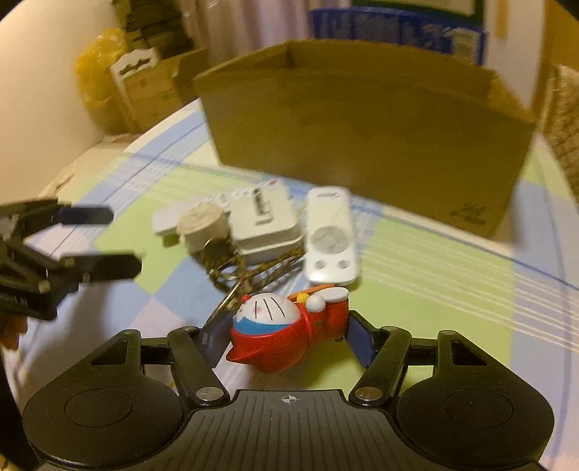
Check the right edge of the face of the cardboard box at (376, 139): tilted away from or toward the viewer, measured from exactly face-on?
toward
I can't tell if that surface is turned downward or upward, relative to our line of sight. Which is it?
down
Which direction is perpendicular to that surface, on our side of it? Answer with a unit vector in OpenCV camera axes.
(-0.48, 0.71, -0.52)
